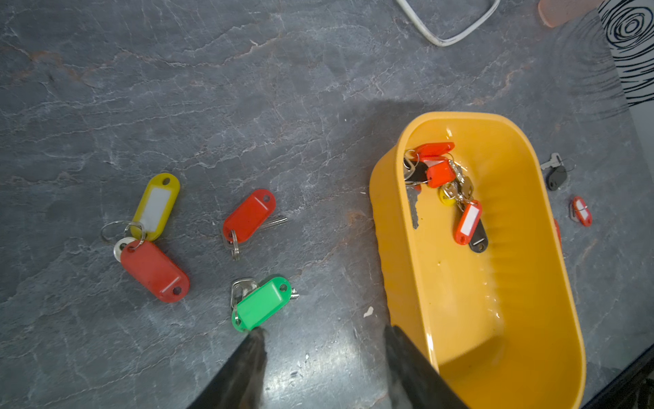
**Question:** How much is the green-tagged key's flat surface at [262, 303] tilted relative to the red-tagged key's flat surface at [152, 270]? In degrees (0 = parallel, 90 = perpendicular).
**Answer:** 12 degrees

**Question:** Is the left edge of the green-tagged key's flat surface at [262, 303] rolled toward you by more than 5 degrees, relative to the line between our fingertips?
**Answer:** Yes

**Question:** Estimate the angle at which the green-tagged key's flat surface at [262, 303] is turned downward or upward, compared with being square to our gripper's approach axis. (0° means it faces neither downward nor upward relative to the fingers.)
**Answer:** Upward by 40 degrees

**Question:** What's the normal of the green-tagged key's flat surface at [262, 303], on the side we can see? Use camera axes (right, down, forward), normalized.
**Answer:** (0.31, -0.23, -0.92)

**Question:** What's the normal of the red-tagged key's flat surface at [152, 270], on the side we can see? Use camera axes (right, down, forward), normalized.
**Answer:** (0.36, -0.03, -0.93)

